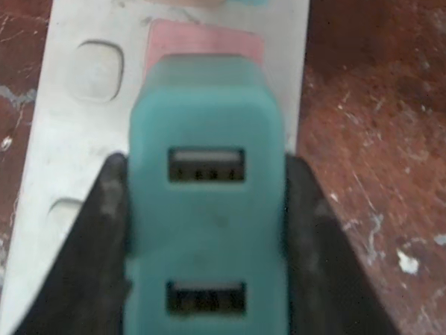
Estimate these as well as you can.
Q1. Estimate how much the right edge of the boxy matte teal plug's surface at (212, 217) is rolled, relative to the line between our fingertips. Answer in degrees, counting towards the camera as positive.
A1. 2

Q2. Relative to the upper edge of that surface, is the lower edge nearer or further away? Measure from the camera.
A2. Further away.

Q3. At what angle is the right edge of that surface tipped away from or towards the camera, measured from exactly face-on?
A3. 0 degrees.

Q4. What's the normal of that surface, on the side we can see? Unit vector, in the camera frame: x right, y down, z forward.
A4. [0.03, 0.29, -0.96]

